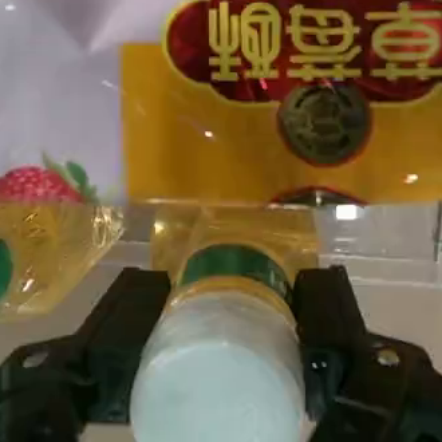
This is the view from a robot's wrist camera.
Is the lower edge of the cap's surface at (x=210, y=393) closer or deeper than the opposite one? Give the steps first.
Normal (right, down, forward): (-0.08, 0.23, -0.97)
Result: deeper
